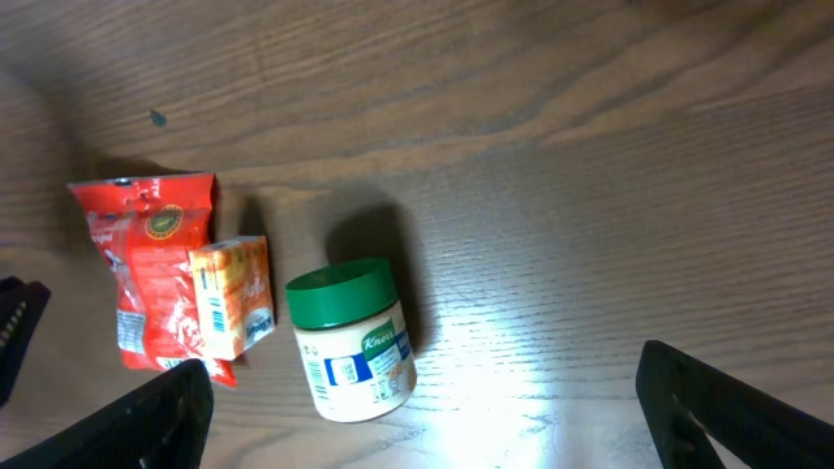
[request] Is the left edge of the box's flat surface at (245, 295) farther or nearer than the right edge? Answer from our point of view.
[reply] Nearer
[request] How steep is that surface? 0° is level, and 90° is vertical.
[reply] 85°
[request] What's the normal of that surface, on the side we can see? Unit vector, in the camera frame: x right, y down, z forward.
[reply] [0.93, 0.04, -0.36]
